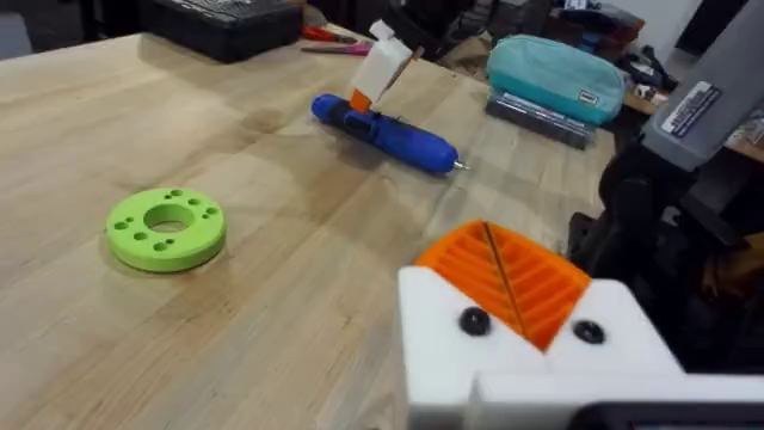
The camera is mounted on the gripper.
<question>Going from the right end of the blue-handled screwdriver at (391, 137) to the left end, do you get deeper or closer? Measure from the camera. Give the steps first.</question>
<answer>Ends: left (313, 102); right (467, 170)
Axis, right to left (right, down, forward): x=-0.87, y=-0.43, z=0.24
Result: Deeper</answer>
